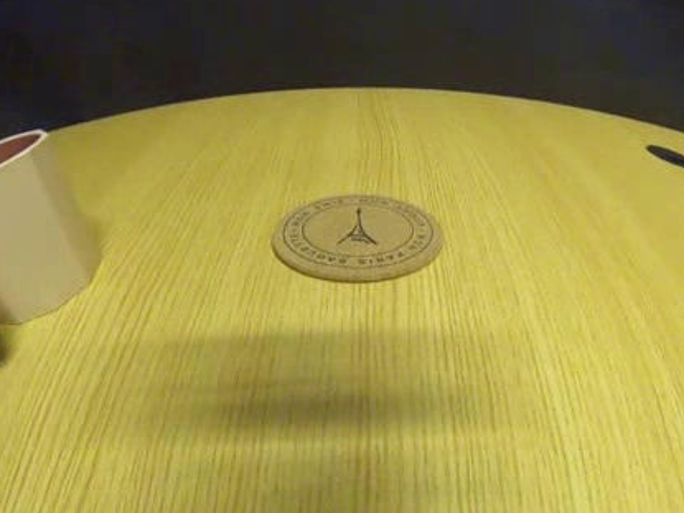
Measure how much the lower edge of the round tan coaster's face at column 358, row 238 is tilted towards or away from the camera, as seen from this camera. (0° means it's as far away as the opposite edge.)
towards by 56°

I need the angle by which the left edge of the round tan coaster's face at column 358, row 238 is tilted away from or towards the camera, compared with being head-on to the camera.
away by 3°

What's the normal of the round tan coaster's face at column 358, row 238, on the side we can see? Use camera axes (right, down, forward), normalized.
(-0.05, -0.81, -0.59)

